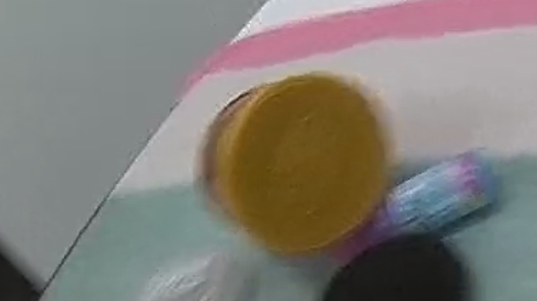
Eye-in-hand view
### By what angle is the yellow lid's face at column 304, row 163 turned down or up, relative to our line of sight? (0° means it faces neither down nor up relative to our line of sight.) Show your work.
Normal (right, down, forward): [0.20, 0.07, -0.98]
Result: down by 5°

